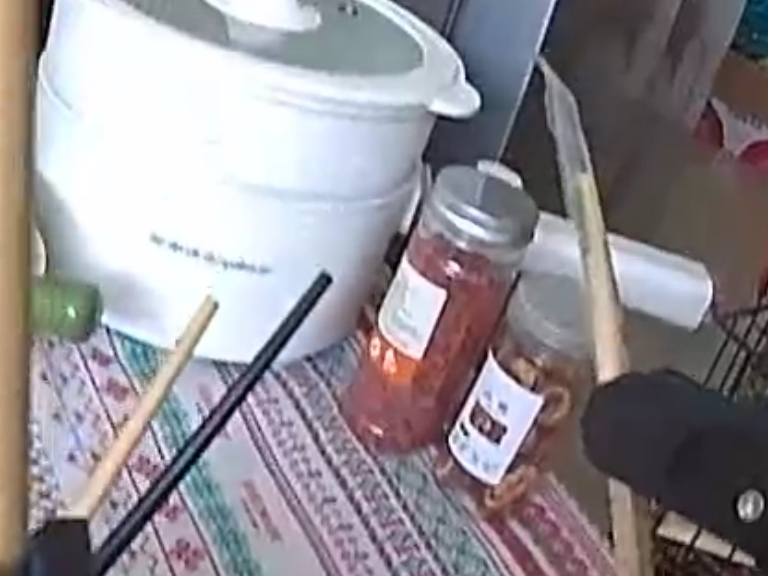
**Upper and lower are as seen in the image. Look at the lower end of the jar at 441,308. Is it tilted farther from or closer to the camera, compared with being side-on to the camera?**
Farther

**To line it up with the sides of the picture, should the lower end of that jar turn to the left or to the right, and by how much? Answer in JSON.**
{"turn": "right", "degrees": 23}

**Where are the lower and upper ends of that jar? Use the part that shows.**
378,450 and 499,164

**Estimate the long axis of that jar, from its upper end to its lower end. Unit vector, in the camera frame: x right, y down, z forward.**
(-0.35, 0.86, 0.38)

